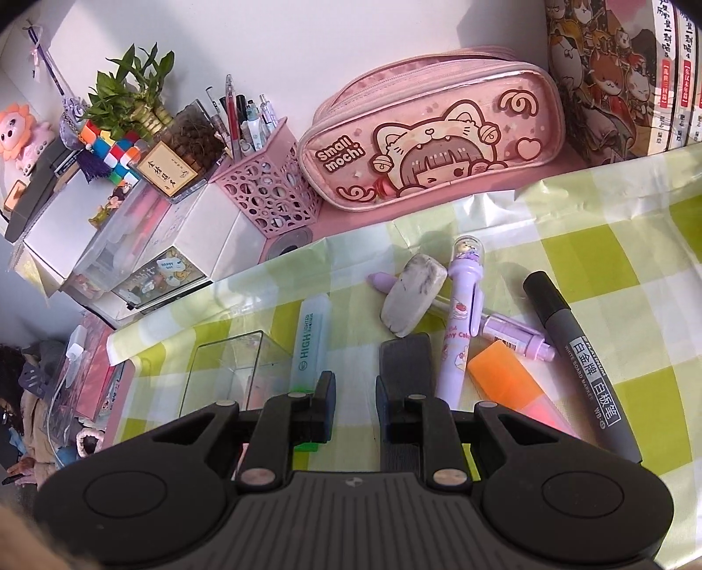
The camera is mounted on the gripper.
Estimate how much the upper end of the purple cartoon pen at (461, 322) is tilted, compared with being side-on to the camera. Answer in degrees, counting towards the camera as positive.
-21
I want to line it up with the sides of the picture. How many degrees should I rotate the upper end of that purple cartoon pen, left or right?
turn it 8 degrees left
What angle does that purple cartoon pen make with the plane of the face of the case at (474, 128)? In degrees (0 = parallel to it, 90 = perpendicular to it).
67 degrees
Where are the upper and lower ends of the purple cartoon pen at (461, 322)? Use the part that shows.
(471, 235) and (447, 408)
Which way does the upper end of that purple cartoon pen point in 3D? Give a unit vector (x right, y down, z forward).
(0.24, -0.89, 0.38)
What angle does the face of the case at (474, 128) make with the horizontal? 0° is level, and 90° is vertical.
87 degrees
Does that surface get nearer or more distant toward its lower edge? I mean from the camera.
more distant
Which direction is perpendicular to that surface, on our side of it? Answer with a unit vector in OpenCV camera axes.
(-0.03, 0.73, -0.68)
